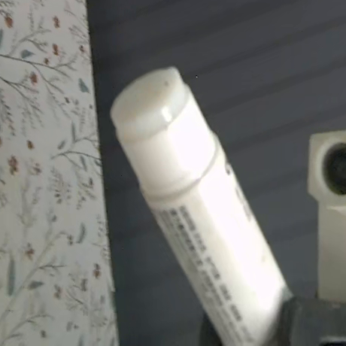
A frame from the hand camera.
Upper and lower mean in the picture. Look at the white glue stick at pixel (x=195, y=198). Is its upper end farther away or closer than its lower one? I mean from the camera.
Closer
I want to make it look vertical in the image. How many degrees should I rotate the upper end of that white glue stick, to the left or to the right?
Turn it 27 deg to the right
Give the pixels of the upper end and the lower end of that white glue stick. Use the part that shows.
(x=134, y=80) and (x=269, y=340)
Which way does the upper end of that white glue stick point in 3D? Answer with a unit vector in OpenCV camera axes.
x=-0.45, y=-0.71, z=-0.54
